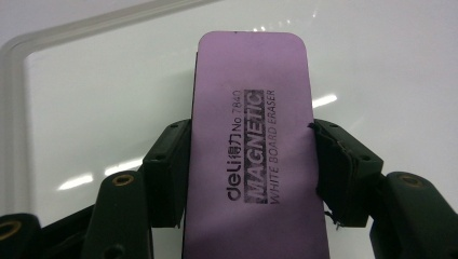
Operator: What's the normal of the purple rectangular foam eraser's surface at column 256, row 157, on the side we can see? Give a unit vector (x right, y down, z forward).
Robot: x=0.03, y=-0.33, z=-0.94
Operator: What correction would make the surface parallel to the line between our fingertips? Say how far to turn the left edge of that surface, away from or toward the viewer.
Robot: Turn it away from the viewer by 2°.
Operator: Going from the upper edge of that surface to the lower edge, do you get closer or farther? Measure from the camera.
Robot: Closer.
